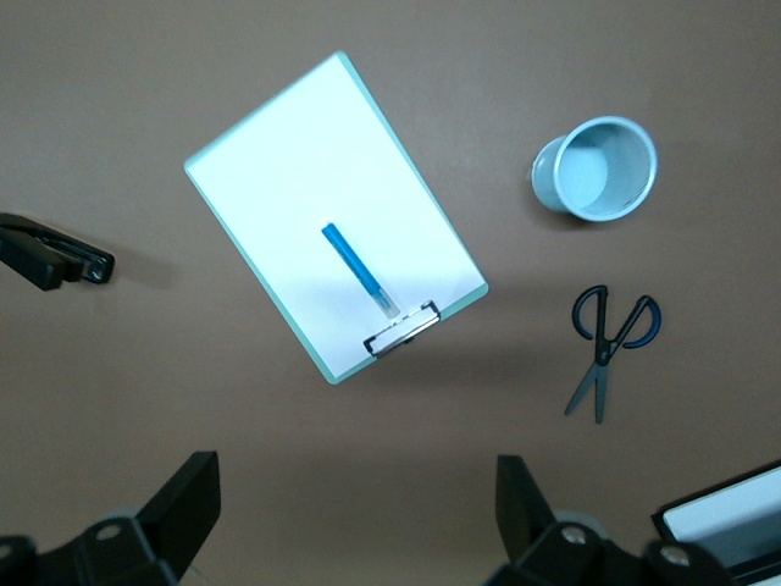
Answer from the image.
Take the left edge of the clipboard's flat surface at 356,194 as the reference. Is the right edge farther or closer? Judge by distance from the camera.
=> Closer.
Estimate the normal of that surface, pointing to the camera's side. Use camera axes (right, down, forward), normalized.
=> [-0.08, 0.17, -0.98]
